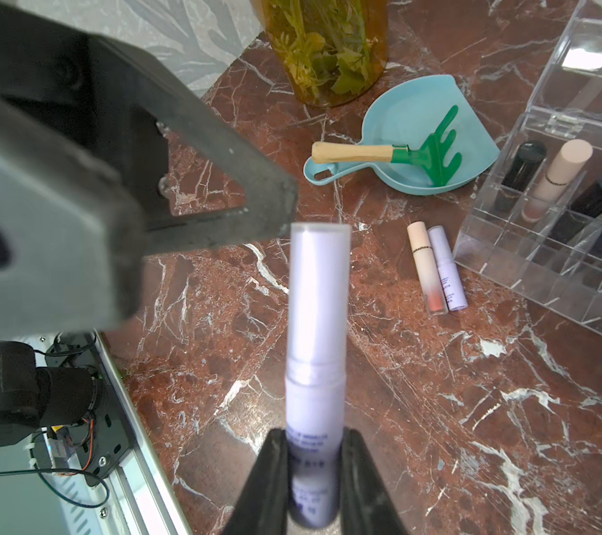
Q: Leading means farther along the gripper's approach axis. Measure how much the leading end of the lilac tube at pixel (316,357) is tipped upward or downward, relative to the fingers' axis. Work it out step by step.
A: Ends: upper (319,223); lower (312,527)
Axis, lower to upper (right, down, forward): [0.02, -1.00, -0.06]
Fingers: [0.04, -0.44, 0.90]
Result: up by 67°
